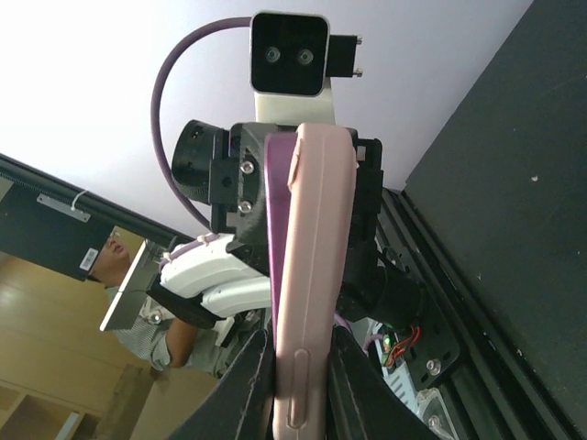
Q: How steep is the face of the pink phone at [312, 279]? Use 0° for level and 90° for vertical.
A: 84 degrees.
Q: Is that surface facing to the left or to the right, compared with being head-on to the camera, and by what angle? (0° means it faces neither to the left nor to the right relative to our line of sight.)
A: Right by 7 degrees.
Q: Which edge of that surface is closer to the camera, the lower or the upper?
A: Upper.
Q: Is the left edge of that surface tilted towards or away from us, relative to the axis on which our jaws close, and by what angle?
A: Towards by 4 degrees.
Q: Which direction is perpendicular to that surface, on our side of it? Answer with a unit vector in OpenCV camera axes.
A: [0.06, 0.10, -0.99]
